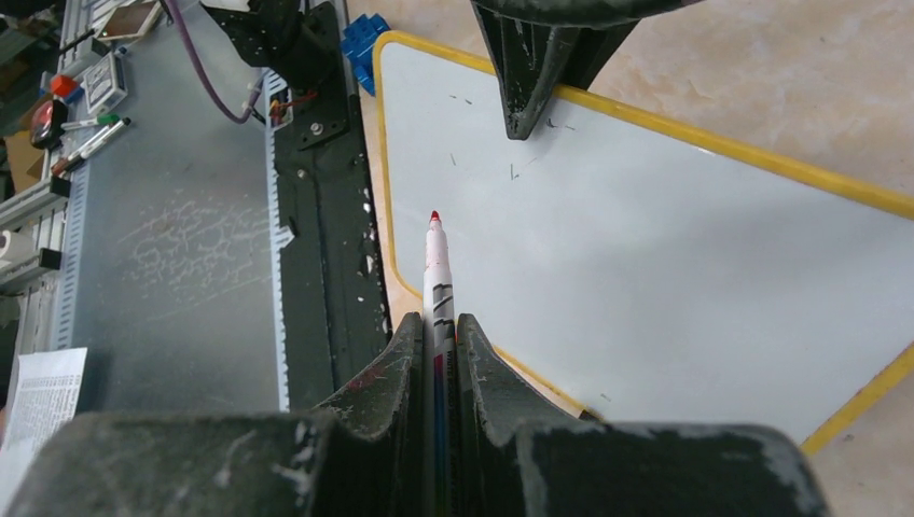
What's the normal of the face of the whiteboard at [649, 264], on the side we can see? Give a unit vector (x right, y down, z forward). x=-0.67, y=0.48, z=-0.57
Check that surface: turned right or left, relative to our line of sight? Left
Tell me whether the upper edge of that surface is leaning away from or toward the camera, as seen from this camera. Toward
